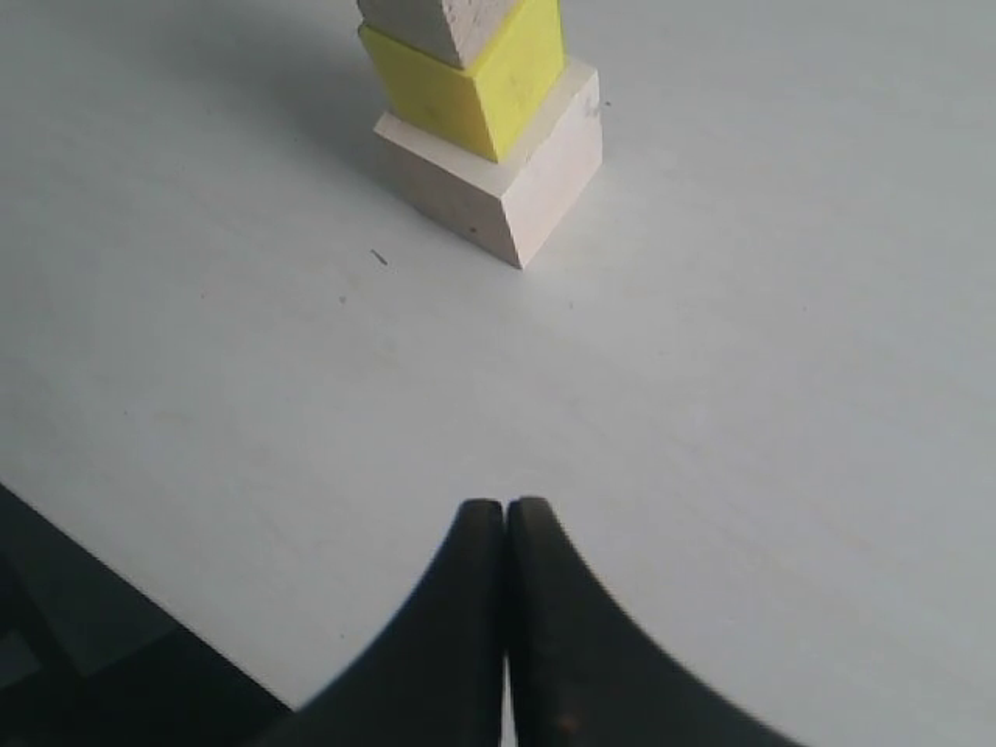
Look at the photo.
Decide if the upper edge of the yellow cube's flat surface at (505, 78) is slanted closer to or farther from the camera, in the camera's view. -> Closer.
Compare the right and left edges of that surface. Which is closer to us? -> Left.
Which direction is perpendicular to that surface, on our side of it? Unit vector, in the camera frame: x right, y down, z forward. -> [0.82, 0.49, -0.31]
